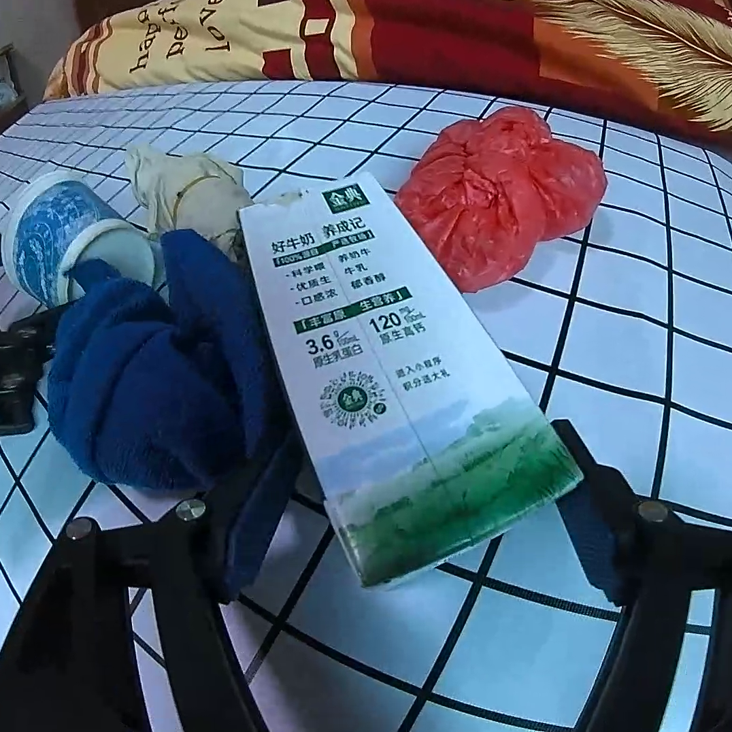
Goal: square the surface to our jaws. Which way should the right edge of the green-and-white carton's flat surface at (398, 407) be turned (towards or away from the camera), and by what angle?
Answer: 0 deg
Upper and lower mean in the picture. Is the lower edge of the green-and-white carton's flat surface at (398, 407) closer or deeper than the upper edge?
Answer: closer
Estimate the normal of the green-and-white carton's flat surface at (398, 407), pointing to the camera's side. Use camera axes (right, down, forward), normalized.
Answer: x=-0.11, y=-0.47, z=-0.87
